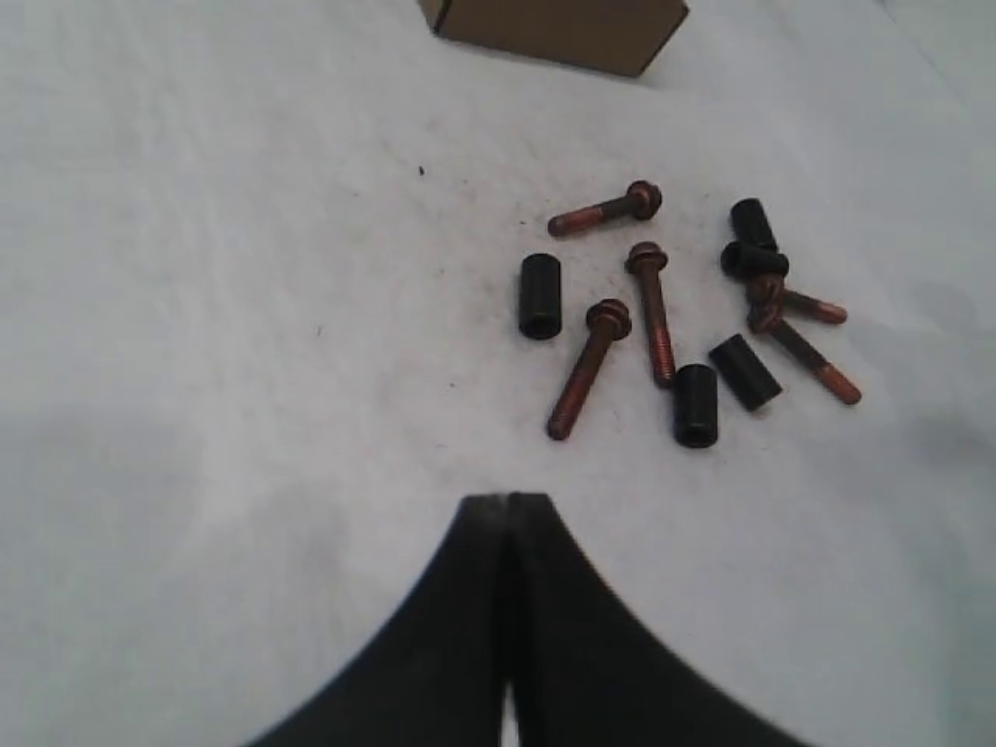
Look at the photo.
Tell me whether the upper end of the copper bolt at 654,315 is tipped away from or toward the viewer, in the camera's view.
Away.
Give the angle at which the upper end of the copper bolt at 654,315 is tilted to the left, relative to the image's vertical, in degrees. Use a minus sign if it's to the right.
10
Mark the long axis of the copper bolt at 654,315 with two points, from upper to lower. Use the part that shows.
642,242 and 667,388
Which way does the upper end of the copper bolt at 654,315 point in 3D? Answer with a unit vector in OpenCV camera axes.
x=-0.04, y=-0.88, z=0.47
